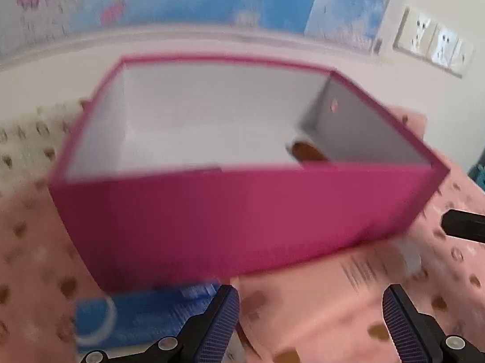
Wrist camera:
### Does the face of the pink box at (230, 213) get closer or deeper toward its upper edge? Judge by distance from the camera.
closer

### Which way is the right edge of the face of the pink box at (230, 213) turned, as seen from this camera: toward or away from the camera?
away

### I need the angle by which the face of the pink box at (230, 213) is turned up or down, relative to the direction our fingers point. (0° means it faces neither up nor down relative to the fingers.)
down by 36 deg

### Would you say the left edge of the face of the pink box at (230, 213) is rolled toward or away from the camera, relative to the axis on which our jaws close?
toward

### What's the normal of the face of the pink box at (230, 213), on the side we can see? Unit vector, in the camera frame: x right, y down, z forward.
(0.21, 0.63, -0.75)

